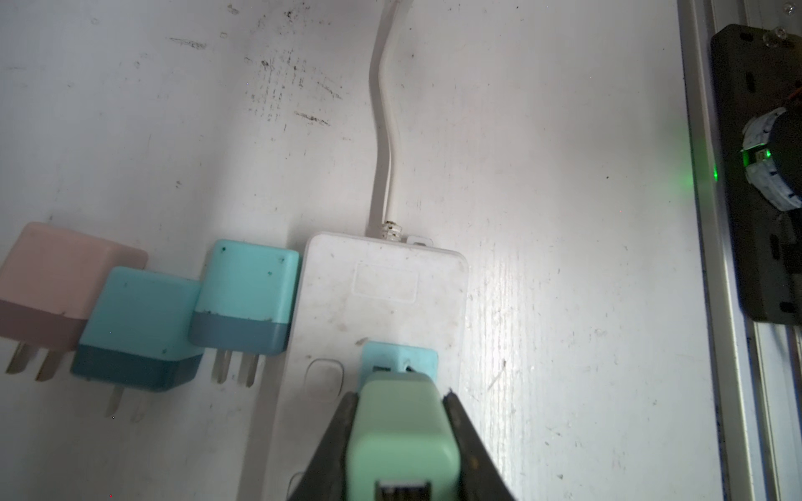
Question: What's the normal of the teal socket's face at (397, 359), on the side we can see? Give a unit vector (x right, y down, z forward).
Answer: (0.10, -0.15, -0.98)

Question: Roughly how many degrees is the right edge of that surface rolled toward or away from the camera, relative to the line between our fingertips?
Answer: away by 4 degrees

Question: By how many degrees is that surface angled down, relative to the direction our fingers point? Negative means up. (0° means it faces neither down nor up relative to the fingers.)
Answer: -37

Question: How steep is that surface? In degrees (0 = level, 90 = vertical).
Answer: 1 degree

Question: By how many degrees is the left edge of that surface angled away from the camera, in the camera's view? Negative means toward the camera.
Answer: -5

